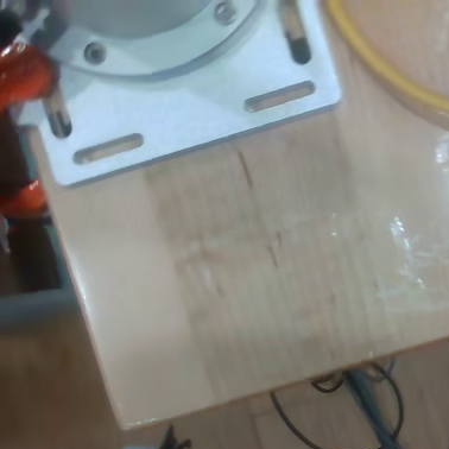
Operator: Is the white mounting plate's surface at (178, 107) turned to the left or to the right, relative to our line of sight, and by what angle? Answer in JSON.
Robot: {"direction": "left", "degrees": 15}
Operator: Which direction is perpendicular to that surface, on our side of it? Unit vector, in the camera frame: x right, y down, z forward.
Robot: x=-0.21, y=-0.03, z=-0.98
